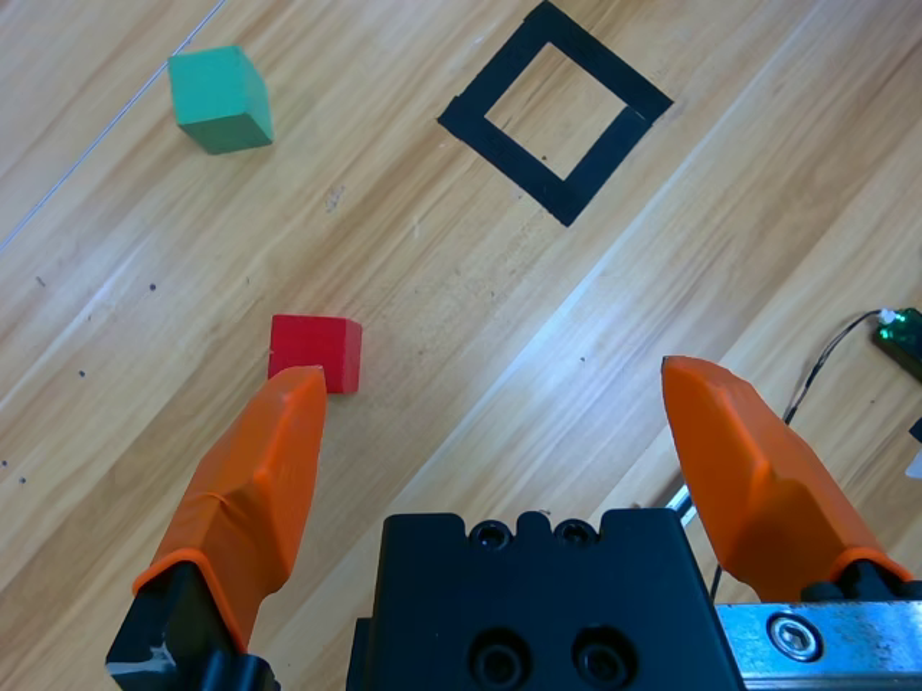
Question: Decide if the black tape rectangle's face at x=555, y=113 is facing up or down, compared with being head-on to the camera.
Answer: Up

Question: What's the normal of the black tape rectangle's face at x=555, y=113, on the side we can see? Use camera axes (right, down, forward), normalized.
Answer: (-0.02, -0.07, -1.00)

